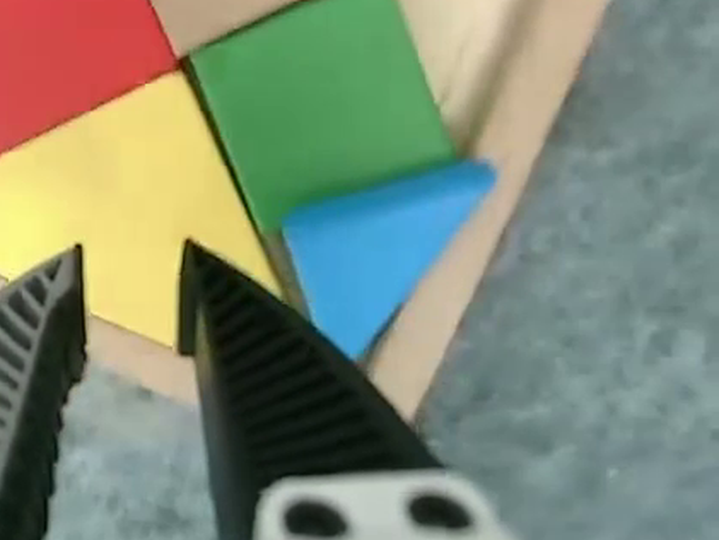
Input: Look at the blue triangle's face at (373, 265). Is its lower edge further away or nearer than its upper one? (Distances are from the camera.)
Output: Further away
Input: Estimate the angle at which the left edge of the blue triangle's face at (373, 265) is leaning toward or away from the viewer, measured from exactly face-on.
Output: Toward by 2°
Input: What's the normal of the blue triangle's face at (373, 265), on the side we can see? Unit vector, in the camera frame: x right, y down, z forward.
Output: (0.02, 0.29, -0.96)
